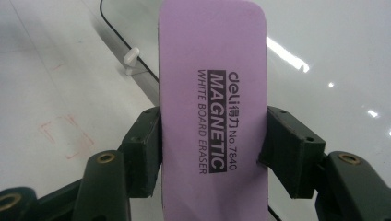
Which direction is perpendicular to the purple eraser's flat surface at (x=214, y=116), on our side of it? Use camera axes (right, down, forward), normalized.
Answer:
x=0.09, y=0.06, z=-0.99
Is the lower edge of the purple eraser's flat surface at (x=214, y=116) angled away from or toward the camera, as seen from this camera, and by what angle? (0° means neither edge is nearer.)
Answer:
away from the camera by 5 degrees
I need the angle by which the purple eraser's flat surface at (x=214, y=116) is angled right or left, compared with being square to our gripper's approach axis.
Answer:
right by 5 degrees
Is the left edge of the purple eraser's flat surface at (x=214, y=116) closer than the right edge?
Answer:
yes
